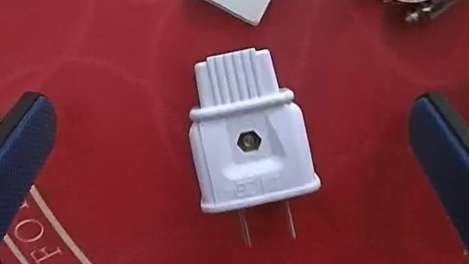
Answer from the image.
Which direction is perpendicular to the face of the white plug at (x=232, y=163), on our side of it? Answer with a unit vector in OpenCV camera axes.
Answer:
x=0.01, y=0.06, z=-1.00
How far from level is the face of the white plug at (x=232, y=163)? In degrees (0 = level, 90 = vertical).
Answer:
9 deg
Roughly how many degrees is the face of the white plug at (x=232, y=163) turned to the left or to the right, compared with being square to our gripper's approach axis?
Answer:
0 deg
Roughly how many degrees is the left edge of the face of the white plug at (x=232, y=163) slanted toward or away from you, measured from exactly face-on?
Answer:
1 deg toward
